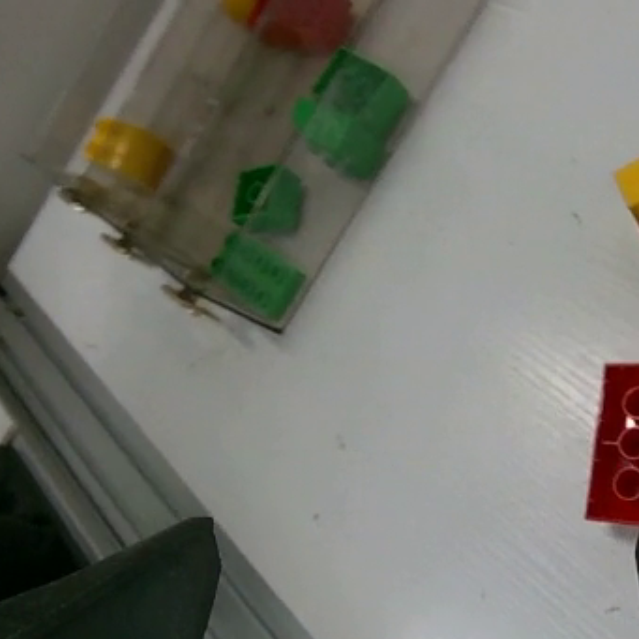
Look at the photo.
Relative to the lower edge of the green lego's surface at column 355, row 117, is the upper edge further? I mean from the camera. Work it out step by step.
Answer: Normal (right, down, forward): x=0.57, y=0.40, z=-0.72
Result: no
